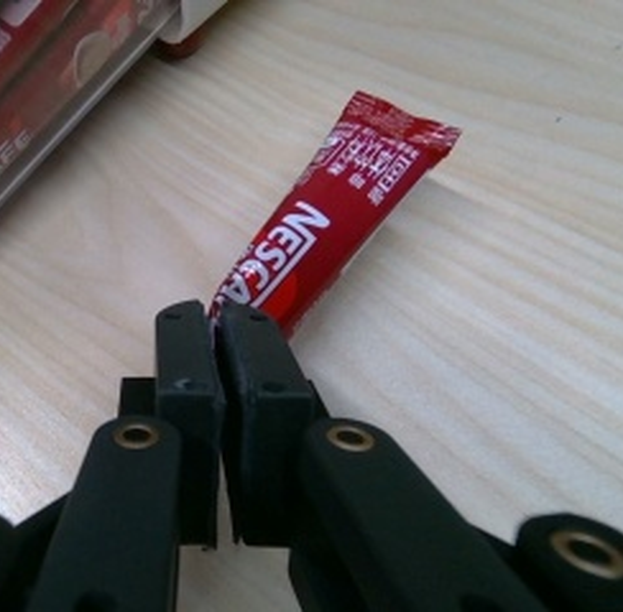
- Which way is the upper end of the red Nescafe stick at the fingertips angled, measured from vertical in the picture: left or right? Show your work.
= Ends: upper (x=420, y=101); lower (x=239, y=326)
Result: Right.
